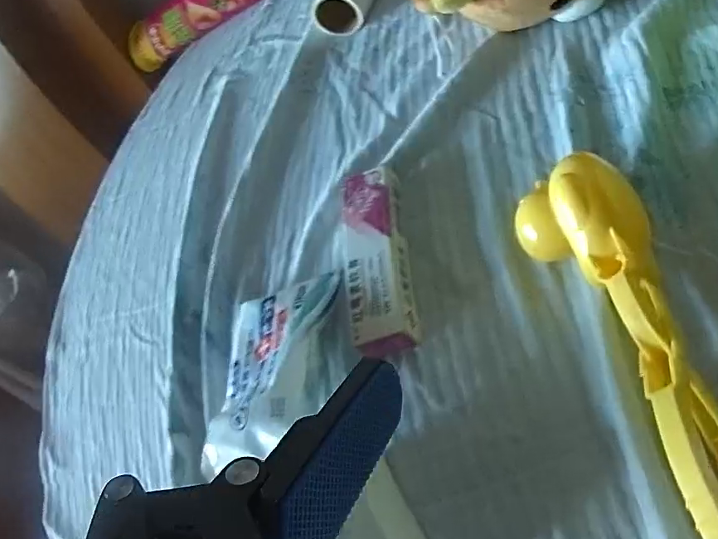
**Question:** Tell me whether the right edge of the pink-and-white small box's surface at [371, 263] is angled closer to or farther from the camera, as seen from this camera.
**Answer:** closer

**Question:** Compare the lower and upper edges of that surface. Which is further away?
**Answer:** upper

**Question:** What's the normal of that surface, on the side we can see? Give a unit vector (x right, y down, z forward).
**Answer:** [-0.51, -0.42, -0.75]

